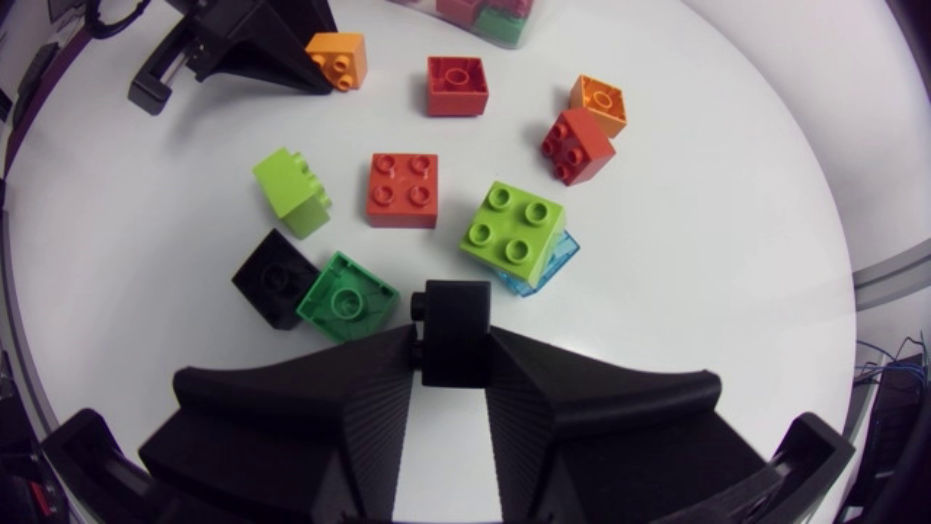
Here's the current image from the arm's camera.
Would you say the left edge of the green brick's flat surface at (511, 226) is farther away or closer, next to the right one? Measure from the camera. Farther away
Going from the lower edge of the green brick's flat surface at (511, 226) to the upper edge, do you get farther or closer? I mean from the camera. Farther
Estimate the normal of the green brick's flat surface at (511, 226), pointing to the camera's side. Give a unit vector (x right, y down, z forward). (-0.32, -0.26, -0.91)
